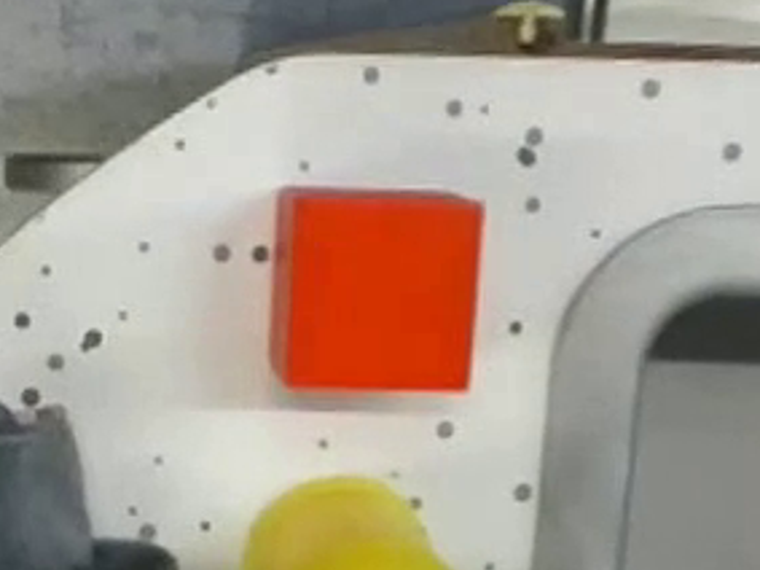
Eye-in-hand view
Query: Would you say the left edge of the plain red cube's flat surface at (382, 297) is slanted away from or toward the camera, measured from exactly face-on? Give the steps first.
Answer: Normal (right, down, forward): x=0.14, y=0.10, z=-0.99
Result: toward the camera
